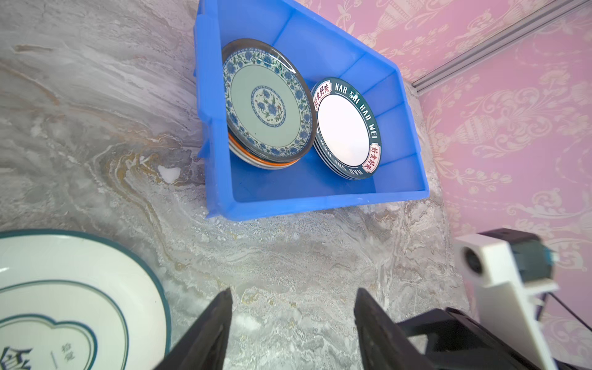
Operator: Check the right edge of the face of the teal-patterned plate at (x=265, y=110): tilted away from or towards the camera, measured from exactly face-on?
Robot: Away.
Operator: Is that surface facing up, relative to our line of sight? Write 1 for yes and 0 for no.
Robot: 1
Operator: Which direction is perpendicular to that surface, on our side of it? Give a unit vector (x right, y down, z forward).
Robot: [0.63, -0.21, -0.75]
